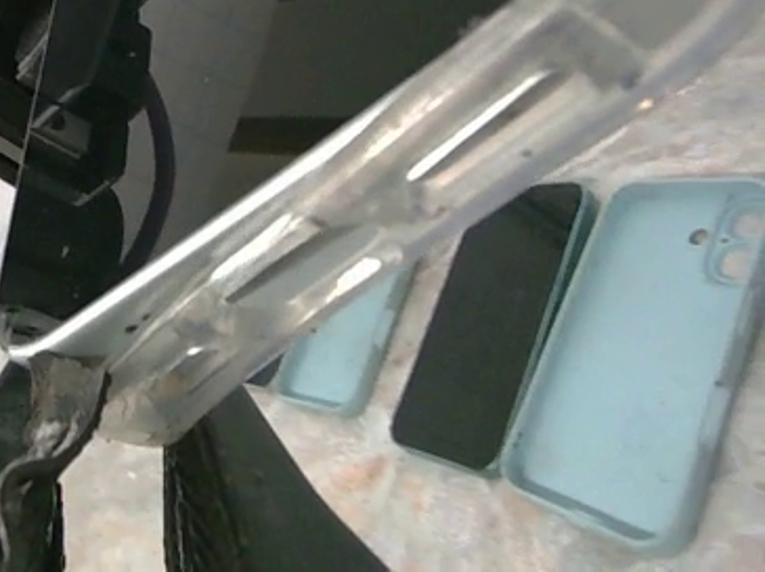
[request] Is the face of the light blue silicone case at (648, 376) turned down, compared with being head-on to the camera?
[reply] no
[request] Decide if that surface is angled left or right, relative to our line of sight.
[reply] left
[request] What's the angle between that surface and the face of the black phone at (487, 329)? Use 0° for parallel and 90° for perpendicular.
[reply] 1°
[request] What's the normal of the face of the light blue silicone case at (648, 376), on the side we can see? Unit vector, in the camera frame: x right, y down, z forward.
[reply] (-0.67, -0.47, -0.58)
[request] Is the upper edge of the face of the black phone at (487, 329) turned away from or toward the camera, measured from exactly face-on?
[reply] away from the camera
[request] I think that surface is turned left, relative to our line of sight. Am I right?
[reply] yes
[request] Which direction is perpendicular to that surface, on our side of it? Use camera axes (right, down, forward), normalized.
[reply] (-0.68, -0.47, -0.56)
